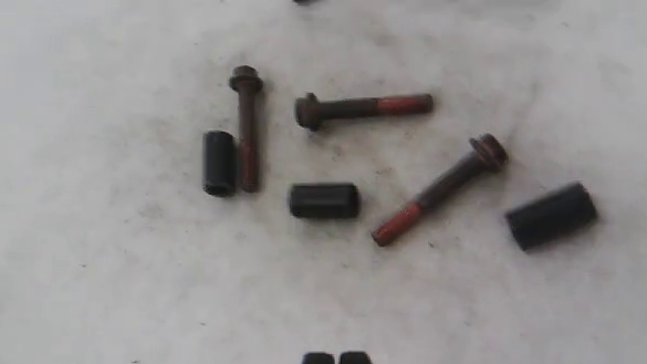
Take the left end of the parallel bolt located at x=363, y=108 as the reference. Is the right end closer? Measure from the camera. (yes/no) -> Yes.
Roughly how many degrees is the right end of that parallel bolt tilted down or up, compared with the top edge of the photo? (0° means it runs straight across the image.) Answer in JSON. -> {"direction": "up", "degrees": 4}
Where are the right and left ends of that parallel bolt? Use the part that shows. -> x=433, y=103 and x=295, y=113
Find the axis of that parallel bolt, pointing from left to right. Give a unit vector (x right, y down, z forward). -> [0.95, -0.03, -0.32]
